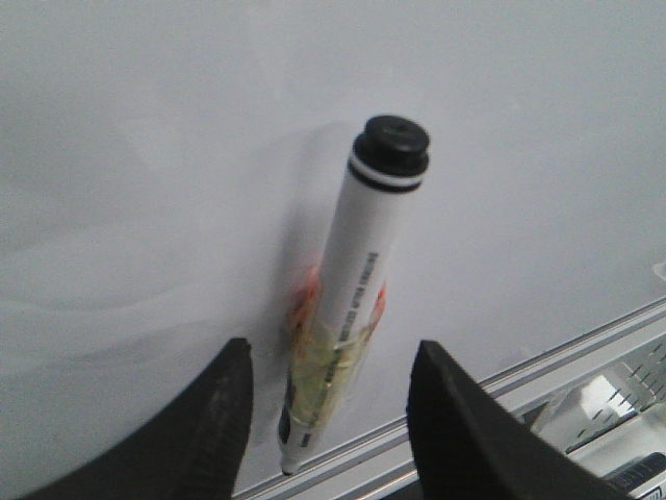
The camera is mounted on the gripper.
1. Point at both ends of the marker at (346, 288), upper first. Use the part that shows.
(402, 118) and (285, 473)
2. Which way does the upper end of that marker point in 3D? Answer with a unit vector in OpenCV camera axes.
[0.22, -0.76, -0.61]
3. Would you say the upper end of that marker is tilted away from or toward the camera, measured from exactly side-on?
toward
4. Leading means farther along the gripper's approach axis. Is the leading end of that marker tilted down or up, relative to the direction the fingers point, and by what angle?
74 degrees down
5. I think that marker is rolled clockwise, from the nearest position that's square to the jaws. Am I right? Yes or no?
yes
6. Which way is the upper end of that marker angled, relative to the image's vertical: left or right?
right
